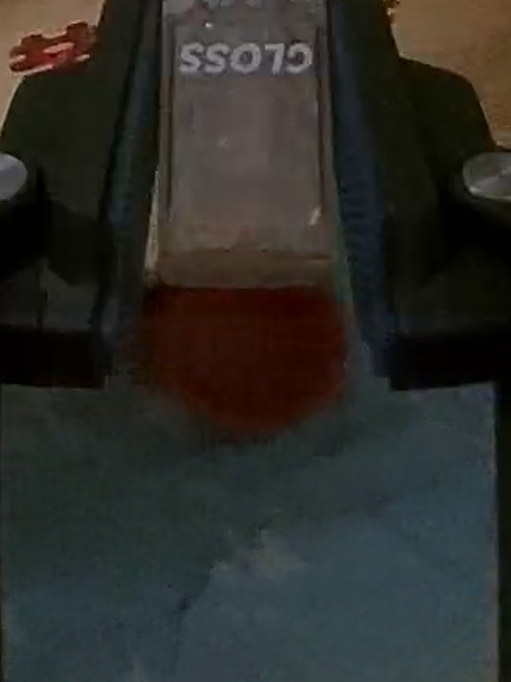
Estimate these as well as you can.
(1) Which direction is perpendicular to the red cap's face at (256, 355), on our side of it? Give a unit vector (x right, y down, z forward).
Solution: [0.20, 0.18, -0.96]
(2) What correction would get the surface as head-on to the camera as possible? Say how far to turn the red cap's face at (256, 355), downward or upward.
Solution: turn it 11 deg upward
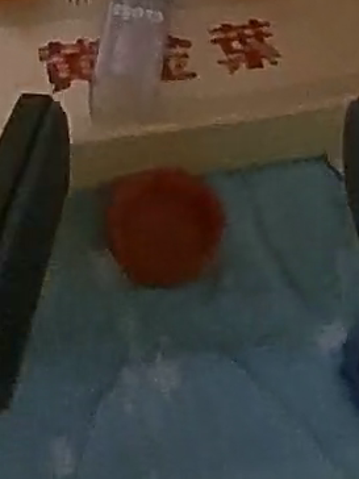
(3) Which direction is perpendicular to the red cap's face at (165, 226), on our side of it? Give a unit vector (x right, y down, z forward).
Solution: [0.17, -0.13, -0.98]
